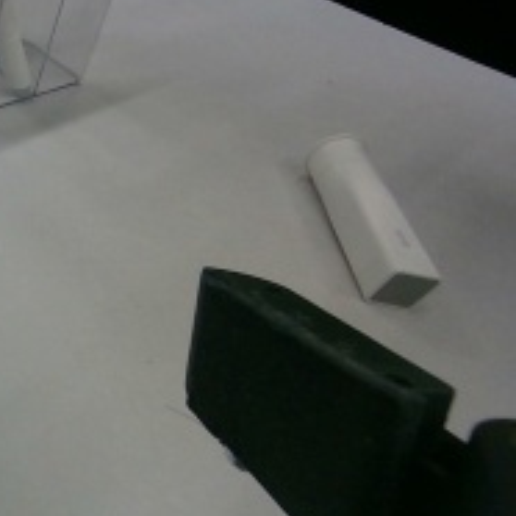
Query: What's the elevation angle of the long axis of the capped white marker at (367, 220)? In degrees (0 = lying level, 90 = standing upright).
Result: 3 degrees
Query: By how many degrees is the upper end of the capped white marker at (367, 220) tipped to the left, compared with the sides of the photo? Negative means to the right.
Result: 28
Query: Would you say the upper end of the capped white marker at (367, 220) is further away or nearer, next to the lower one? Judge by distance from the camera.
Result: further away
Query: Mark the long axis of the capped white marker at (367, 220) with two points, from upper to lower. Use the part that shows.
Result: (324, 140) and (412, 305)
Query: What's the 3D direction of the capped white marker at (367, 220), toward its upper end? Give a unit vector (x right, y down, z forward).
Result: (-0.22, -0.73, 0.65)
